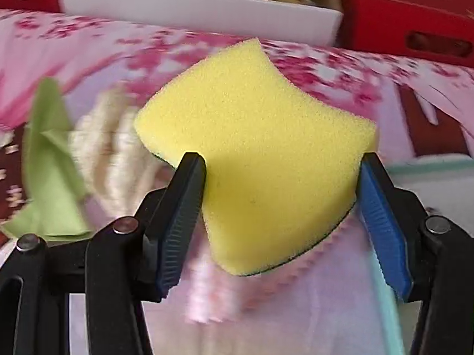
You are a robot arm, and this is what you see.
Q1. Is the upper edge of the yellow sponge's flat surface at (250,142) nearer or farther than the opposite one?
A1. farther

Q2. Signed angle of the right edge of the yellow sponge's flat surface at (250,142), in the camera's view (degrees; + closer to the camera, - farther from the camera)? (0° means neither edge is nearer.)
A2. 17

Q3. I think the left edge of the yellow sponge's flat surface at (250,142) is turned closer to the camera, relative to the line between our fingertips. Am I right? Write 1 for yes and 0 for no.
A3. 0

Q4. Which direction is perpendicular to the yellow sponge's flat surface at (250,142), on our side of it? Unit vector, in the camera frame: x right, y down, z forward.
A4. (-0.28, -0.44, -0.85)

